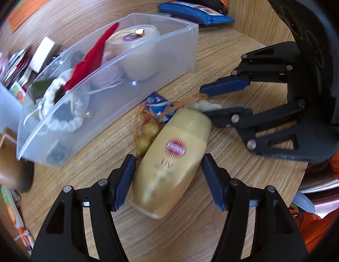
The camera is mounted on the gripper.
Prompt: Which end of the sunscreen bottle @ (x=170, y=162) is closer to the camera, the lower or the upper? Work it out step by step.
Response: Ends: upper (x=195, y=109); lower (x=144, y=214)
Axis, lower to upper (right, down, forward): (0.43, -0.84, 0.34)
Result: Lower

